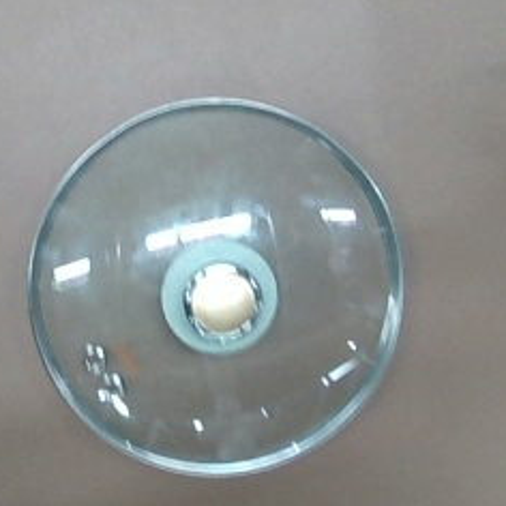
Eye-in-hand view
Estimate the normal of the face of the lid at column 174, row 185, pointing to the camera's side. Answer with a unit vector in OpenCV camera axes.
(0.13, 0.05, -0.99)

